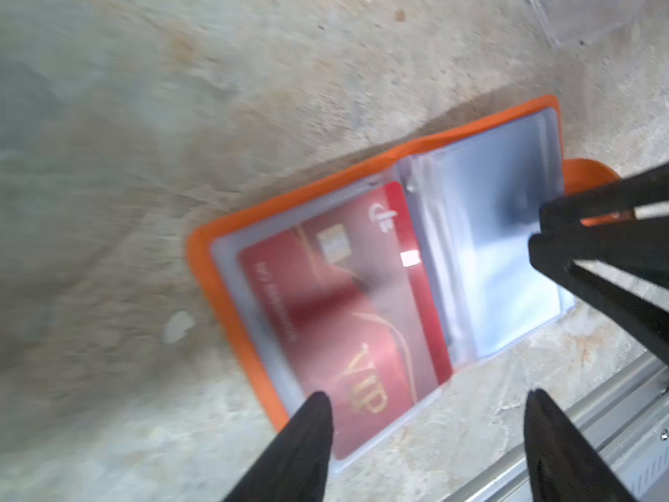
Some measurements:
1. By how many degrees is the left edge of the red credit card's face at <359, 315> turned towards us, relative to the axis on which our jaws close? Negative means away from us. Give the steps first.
Normal (right, down, forward): (0.28, 0.28, -0.92)
Line between the fingertips: (0.97, 0.01, -0.24)
Result: 30
